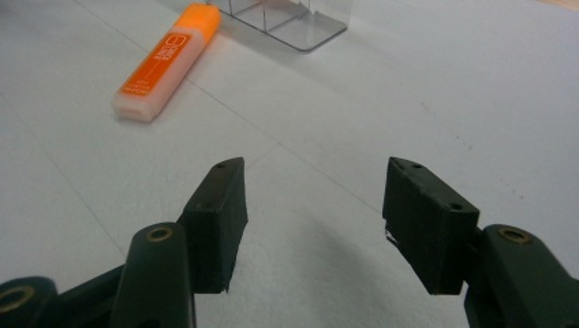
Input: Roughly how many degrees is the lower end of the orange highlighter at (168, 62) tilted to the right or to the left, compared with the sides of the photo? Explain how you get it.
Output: Ends: lower (124, 119); upper (213, 5)
Result: 38° to the left
